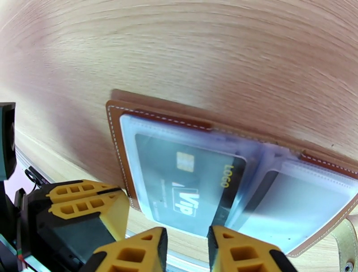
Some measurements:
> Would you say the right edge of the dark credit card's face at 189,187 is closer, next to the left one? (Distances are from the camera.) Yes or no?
Yes.
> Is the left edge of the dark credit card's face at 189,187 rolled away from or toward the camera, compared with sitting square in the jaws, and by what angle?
Away from the camera by 22°.
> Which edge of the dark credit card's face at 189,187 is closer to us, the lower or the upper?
The upper edge.
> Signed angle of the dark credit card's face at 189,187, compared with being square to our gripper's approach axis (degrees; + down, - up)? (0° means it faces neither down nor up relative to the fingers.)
7
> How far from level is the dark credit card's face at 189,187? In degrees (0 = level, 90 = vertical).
2°.
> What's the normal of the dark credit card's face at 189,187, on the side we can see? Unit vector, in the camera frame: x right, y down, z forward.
(-0.39, 0.51, -0.76)
